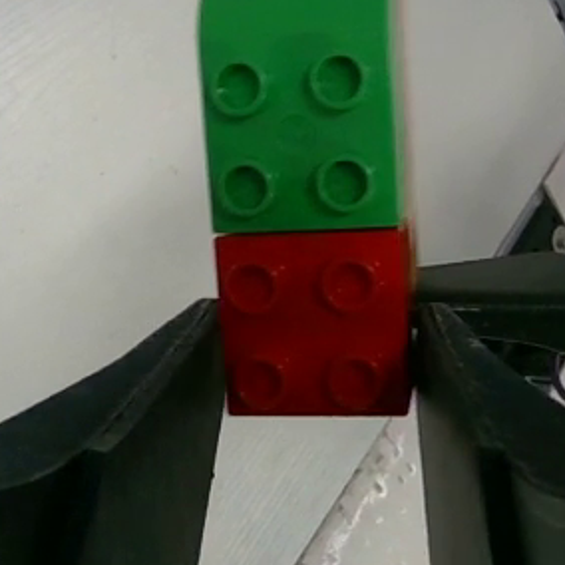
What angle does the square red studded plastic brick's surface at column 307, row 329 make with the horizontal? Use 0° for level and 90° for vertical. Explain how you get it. Normal (right, down, forward): (-0.11, 0.27, -0.96)
Up: (0.60, -0.03, -0.80)
Result: 47 degrees
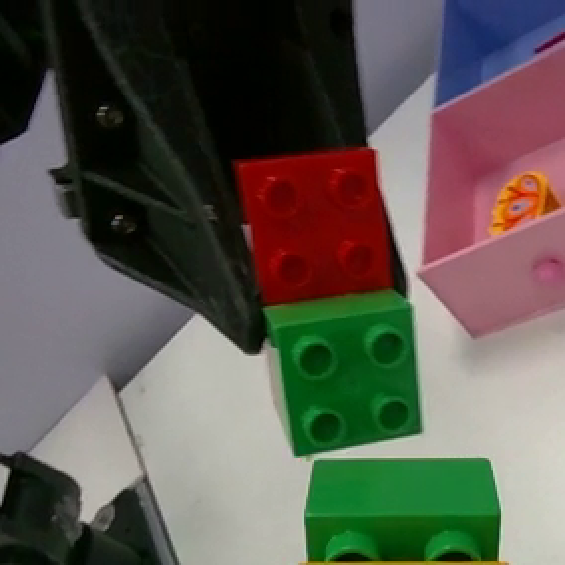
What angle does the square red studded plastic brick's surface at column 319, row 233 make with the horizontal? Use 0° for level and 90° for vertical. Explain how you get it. Normal (right, down, forward): (0.09, 0.11, -0.99)
Up: (-0.63, -0.60, -0.50)
Result: 68 degrees
